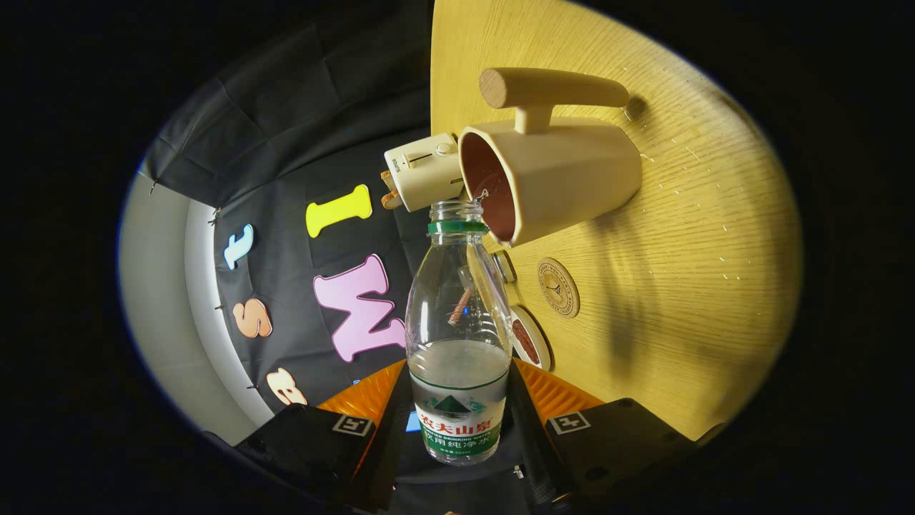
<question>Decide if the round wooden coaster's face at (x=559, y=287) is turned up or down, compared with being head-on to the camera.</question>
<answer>down</answer>
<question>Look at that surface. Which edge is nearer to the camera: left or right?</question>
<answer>the right edge</answer>
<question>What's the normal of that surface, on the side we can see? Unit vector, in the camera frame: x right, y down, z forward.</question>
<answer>x=-0.92, y=0.38, z=-0.09</answer>
